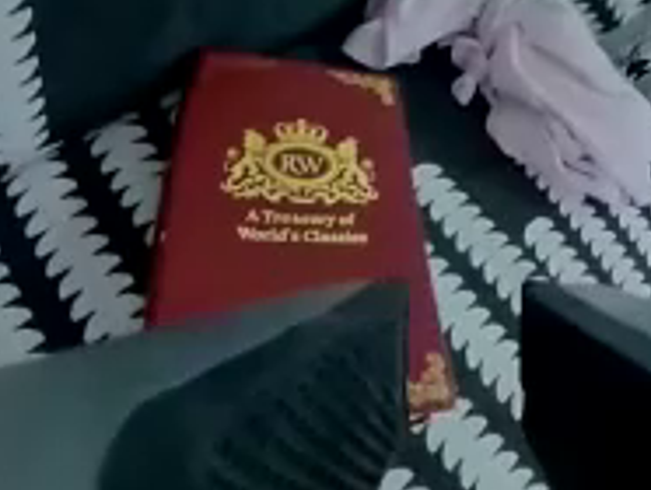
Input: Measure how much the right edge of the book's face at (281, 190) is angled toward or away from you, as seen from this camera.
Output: 11° away.
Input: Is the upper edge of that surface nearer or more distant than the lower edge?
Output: More distant.
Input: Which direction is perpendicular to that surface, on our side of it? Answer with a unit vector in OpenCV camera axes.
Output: [0.22, -0.43, -0.88]
